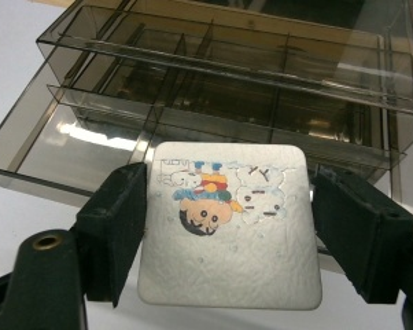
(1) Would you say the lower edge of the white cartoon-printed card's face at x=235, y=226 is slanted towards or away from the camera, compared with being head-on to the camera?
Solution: towards the camera
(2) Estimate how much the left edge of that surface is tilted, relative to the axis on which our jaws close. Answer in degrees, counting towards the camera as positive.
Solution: -3
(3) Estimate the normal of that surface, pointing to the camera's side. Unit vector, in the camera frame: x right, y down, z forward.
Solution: (-0.04, -0.38, -0.93)
